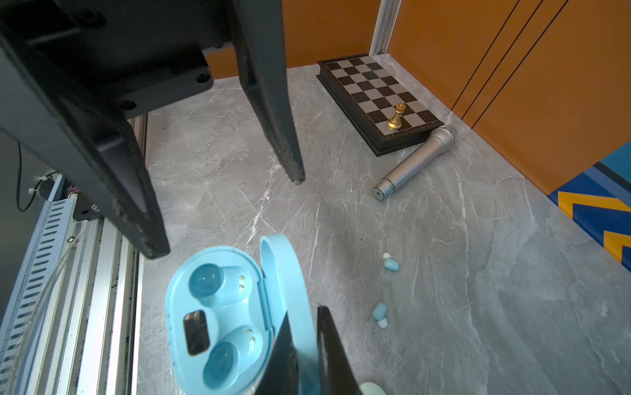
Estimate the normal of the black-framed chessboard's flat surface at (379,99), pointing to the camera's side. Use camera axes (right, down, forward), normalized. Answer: (0.07, -0.57, -0.82)
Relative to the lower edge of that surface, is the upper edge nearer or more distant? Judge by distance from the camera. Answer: more distant
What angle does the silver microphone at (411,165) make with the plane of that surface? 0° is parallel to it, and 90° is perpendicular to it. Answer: 3 deg
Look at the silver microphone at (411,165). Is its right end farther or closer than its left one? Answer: farther
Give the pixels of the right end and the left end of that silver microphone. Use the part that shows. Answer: (455,127) and (374,196)
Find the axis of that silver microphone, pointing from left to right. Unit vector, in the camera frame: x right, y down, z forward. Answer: (0.76, -0.54, 0.36)
